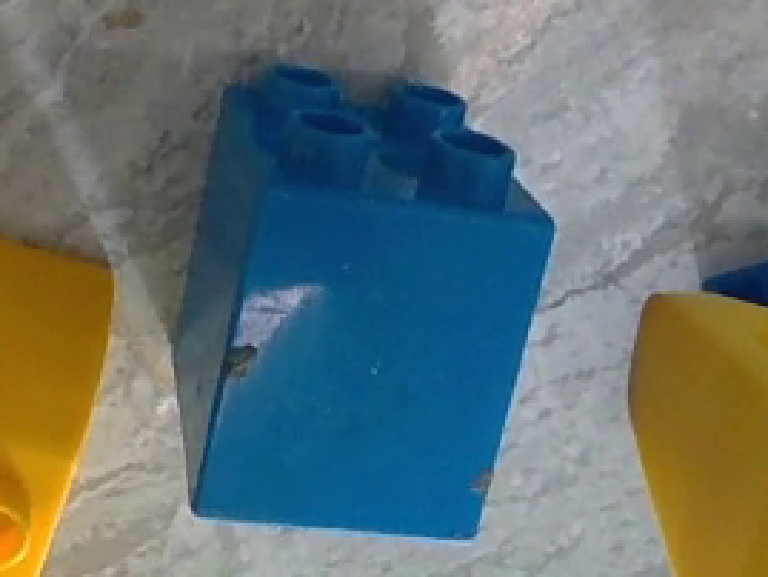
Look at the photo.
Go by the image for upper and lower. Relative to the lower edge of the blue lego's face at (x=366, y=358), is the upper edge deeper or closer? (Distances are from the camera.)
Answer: Closer
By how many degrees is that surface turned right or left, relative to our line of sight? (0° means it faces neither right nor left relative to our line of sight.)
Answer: 15 degrees right
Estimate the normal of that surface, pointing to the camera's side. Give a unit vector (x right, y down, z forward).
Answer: [0.24, 0.47, -0.85]
